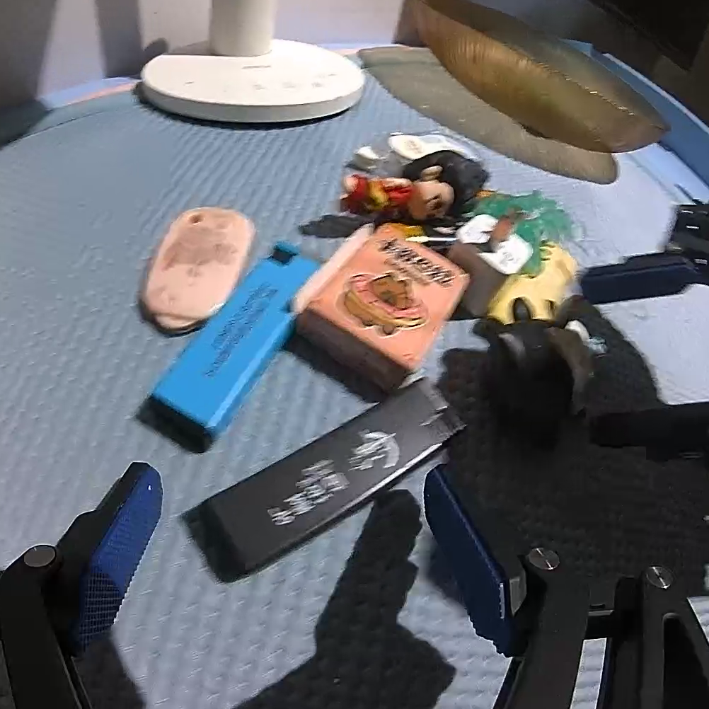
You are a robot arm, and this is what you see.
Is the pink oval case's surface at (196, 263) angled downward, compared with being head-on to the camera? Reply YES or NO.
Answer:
NO
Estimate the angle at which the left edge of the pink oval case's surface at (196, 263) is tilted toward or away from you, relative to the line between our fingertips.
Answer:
toward by 3°
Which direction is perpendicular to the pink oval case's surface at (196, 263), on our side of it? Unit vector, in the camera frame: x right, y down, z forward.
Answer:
[0.19, -0.50, -0.84]
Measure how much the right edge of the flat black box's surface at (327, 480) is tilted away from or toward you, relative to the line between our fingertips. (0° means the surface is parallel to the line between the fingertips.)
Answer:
away by 6°
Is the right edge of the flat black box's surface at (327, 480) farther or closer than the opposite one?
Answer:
farther
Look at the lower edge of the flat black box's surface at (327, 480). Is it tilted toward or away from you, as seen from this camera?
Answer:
toward
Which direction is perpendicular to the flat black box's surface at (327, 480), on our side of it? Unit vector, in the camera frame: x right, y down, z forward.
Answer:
[0.25, -0.51, -0.82]
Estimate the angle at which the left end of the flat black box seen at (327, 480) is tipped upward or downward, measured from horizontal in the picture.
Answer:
down by 32°
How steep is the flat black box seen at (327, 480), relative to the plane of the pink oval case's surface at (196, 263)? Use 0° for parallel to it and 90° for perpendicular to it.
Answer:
3°
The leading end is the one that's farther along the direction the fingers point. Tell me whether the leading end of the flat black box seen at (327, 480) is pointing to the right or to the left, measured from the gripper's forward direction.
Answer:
right
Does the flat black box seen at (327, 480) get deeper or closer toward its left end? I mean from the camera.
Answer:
closer
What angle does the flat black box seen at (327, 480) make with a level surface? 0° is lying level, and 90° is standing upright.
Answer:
0°
